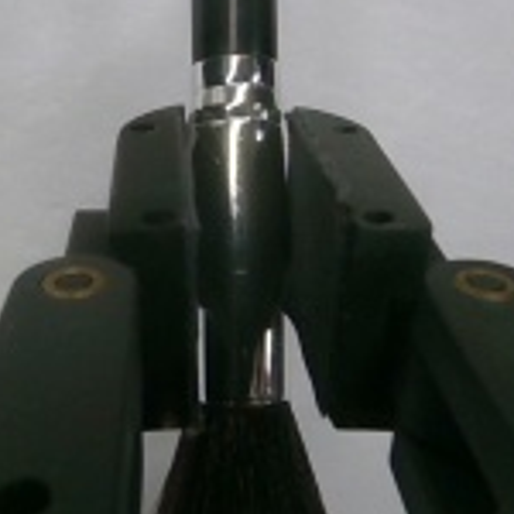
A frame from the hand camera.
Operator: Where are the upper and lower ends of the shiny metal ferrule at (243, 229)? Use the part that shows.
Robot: (239, 55) and (246, 402)
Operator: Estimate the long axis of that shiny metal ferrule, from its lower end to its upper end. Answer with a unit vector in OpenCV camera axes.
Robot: [-0.02, -0.99, -0.10]
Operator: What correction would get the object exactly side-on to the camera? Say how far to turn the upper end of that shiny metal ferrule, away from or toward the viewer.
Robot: turn it away from the viewer by 4 deg
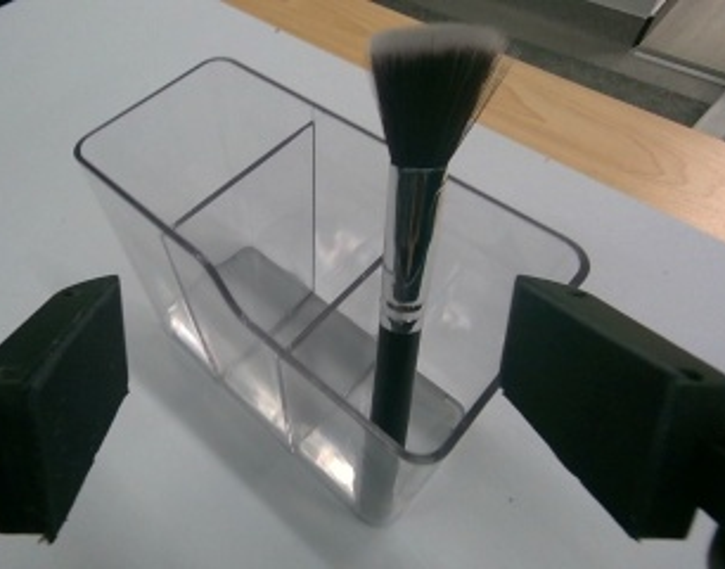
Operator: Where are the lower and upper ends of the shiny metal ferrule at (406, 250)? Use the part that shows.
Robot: (398, 331) and (414, 168)
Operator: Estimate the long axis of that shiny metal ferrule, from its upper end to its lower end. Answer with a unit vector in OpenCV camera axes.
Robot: [-0.04, 0.84, 0.54]
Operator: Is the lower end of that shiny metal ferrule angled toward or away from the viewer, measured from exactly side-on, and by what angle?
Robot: away by 29 deg
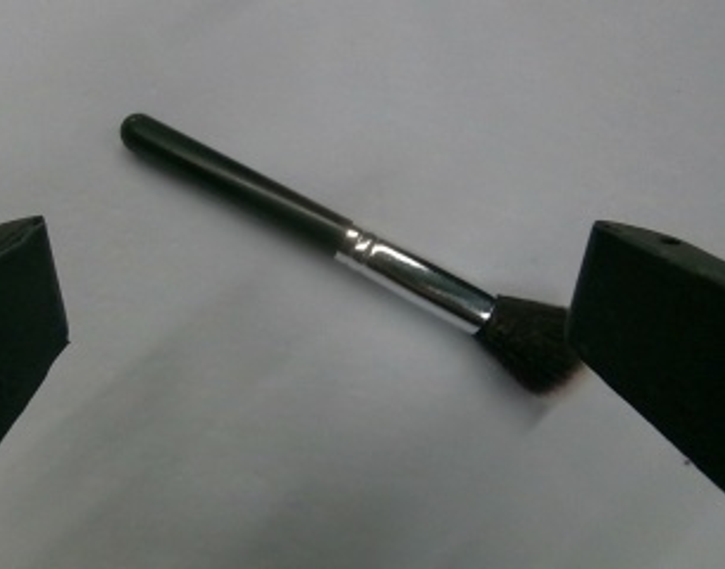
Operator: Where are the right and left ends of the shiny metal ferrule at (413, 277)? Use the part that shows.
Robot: (488, 317) and (342, 240)
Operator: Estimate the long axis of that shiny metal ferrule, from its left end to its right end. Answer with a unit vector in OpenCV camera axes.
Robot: [0.88, 0.47, 0.02]
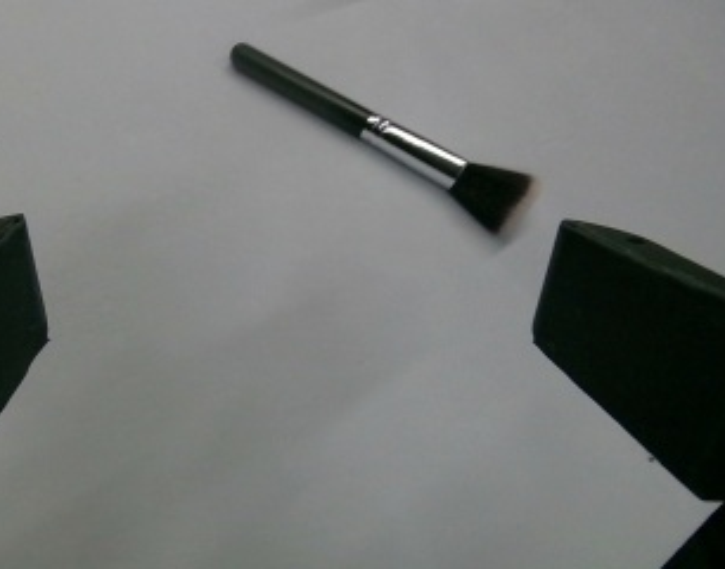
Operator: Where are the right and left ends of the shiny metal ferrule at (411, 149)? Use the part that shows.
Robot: (459, 175) and (365, 124)
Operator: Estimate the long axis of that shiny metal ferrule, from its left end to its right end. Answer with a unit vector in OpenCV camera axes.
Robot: [0.85, 0.53, -0.05]
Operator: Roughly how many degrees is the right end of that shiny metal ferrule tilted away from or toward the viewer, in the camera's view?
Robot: toward by 6 deg
